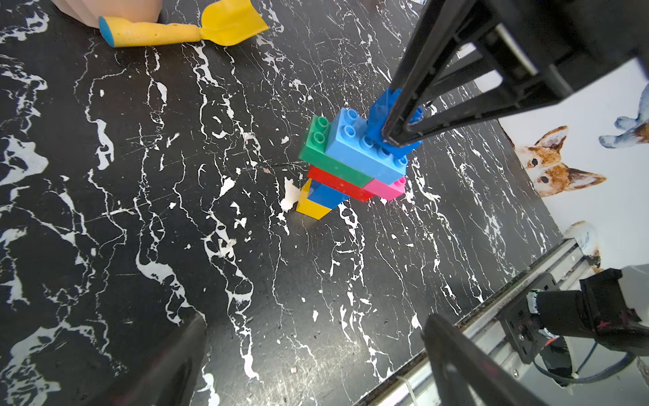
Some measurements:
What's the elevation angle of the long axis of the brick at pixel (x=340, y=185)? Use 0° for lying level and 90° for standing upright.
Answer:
1°
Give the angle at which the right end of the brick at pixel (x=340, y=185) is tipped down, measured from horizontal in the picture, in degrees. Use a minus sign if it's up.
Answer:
25
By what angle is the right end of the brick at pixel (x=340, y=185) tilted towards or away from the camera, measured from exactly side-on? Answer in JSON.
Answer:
{"direction": "away", "degrees": 19}
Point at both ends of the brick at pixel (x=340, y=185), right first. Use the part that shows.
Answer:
(x=372, y=200) and (x=308, y=170)
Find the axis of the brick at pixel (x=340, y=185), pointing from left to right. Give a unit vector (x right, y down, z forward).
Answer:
[0.89, 0.36, 0.28]
